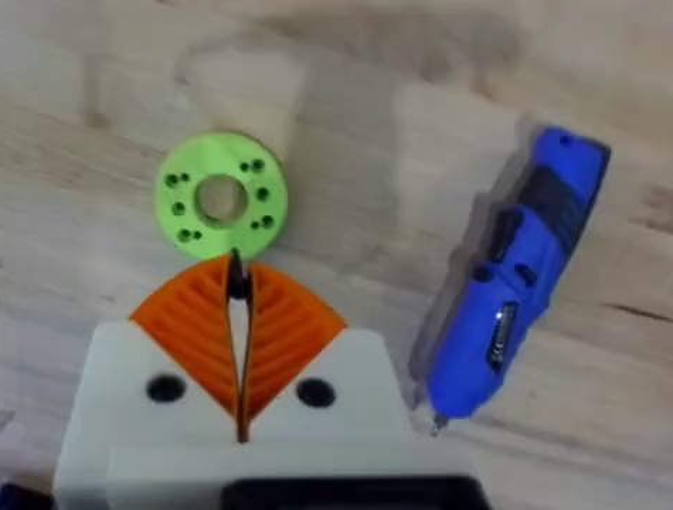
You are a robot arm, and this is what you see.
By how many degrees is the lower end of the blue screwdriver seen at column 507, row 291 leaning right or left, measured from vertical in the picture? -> Left by 28 degrees.
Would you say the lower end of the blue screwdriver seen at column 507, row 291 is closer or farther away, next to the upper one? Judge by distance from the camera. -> Farther away.
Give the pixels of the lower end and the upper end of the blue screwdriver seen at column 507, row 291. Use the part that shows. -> column 431, row 433 and column 591, row 136
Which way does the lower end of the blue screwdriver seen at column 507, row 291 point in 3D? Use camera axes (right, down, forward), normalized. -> [-0.36, 0.90, 0.26]
